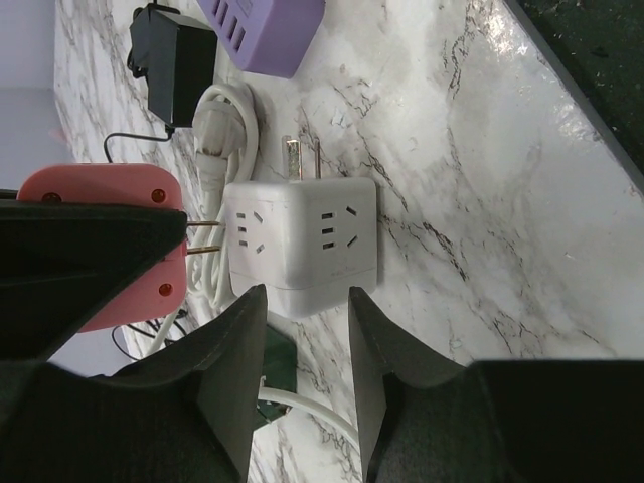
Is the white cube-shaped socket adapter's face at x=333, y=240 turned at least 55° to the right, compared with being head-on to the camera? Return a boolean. false
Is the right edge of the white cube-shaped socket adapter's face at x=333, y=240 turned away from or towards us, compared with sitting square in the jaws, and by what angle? 43° away from us
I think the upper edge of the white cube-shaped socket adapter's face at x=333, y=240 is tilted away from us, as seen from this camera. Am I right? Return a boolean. false
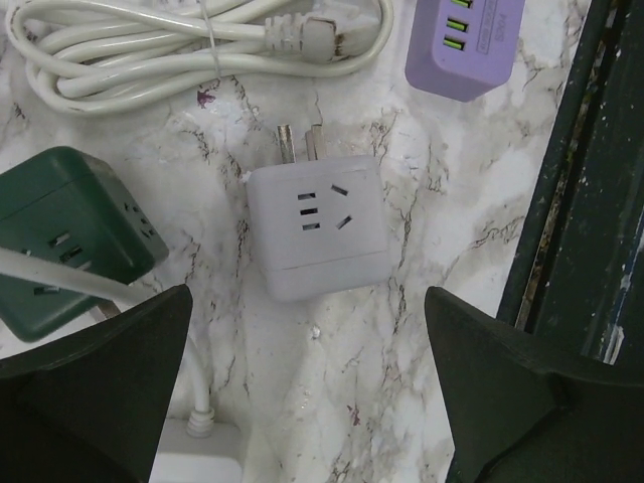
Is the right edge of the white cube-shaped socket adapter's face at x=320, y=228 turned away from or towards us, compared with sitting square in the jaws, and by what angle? 12° away from us
